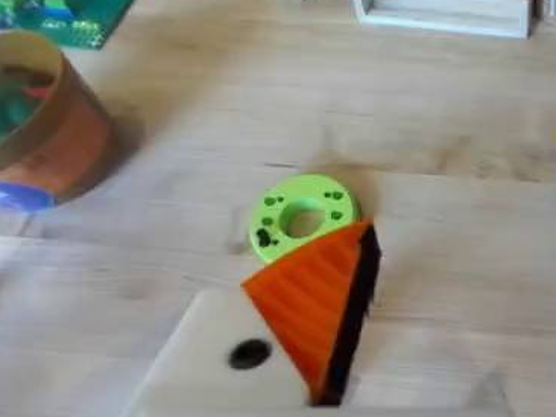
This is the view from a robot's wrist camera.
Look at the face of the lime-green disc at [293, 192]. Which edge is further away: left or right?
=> the left edge
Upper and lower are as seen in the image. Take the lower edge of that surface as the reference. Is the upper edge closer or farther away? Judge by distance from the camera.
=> farther away
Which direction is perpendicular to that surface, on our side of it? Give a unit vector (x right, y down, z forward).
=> (-0.34, -0.48, -0.81)
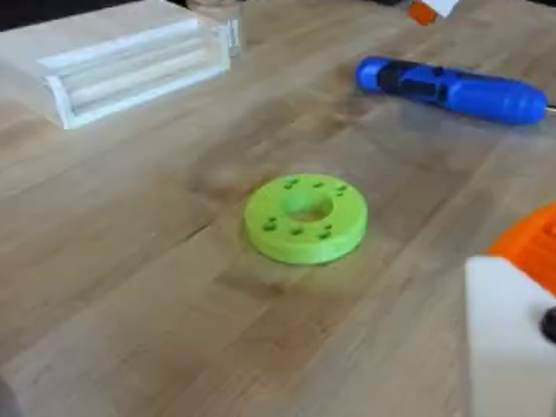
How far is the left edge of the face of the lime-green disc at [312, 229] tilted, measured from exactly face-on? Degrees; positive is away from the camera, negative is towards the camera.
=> 3
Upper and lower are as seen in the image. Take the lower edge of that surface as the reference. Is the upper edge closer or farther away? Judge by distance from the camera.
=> farther away
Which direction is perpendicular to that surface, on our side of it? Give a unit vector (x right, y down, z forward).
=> (-0.07, -0.78, -0.62)
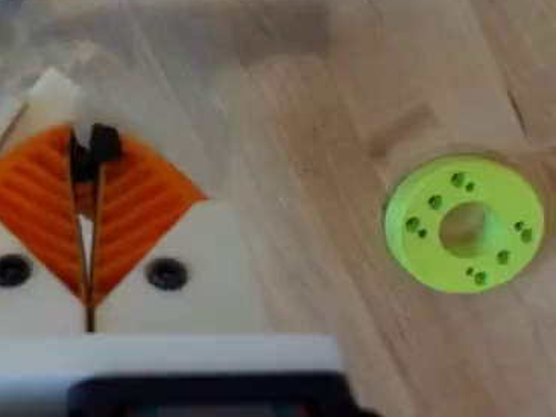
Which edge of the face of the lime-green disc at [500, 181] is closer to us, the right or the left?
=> the left edge
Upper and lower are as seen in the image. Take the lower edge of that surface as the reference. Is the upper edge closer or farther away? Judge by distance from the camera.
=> closer
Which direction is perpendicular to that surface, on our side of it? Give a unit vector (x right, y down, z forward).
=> (0.26, 0.28, -0.93)
